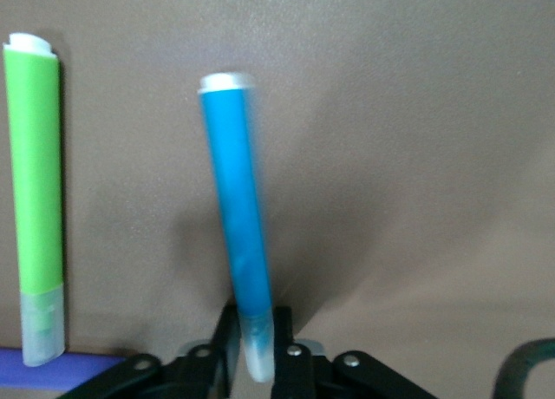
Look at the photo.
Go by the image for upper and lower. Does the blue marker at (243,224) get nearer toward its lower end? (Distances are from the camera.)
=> no
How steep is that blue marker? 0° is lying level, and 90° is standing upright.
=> 2 degrees
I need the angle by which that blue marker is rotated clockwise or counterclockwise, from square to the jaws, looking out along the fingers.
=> CCW by 6 degrees
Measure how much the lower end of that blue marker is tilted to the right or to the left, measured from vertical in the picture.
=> right by 9 degrees
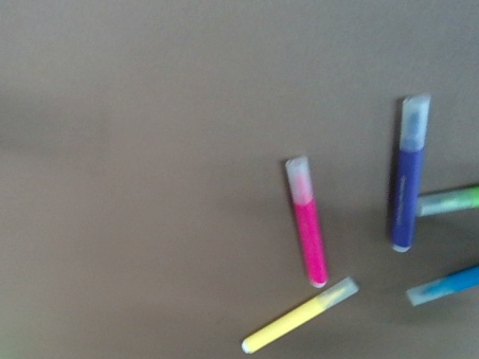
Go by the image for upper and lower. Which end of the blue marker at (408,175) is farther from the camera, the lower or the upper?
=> lower
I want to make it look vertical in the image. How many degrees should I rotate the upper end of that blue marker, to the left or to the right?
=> turn it left by 6 degrees
